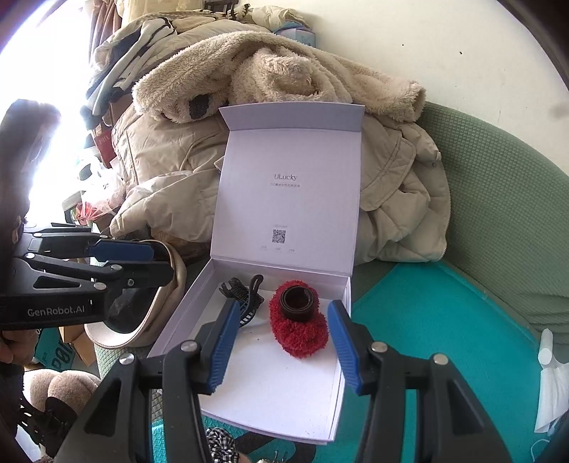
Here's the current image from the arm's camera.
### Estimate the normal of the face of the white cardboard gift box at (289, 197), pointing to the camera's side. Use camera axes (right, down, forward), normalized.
[-0.20, -0.08, -0.98]

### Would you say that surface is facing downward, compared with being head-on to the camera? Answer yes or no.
no

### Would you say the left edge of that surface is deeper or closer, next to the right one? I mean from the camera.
deeper

